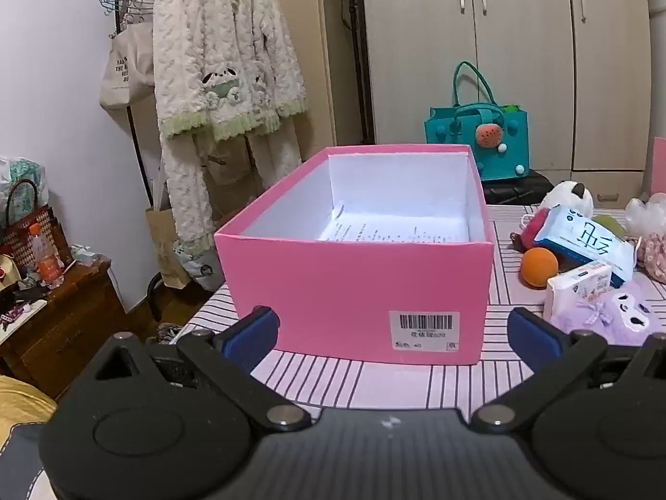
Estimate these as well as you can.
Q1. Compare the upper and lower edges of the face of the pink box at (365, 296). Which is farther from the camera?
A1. Lower

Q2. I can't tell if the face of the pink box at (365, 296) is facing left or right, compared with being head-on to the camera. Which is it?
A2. Left

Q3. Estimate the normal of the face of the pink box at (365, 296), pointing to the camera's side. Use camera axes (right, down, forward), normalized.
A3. (-0.31, 0.49, -0.81)

